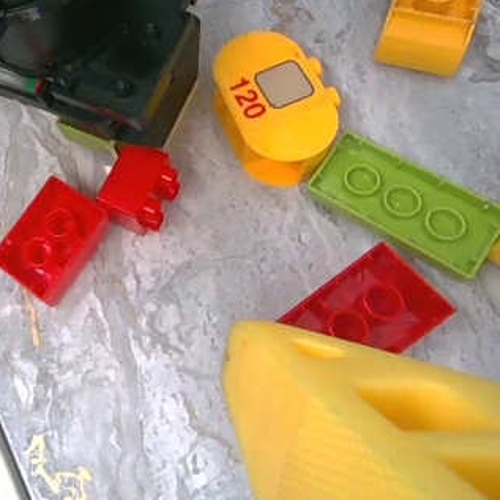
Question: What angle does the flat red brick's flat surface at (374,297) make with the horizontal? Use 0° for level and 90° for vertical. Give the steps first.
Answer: Normal (right, down, forward): [0.05, -0.18, -0.98]
Up: [0.06, -0.24, -0.97]
Result: 3°

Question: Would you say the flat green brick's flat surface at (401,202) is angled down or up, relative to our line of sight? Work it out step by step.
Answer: Normal (right, down, forward): [0.03, -0.23, -0.97]
Result: Up

